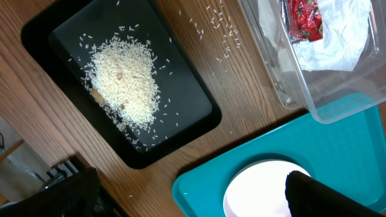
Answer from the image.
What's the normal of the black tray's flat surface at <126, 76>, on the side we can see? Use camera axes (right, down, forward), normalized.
x=0.05, y=0.31, z=-0.95
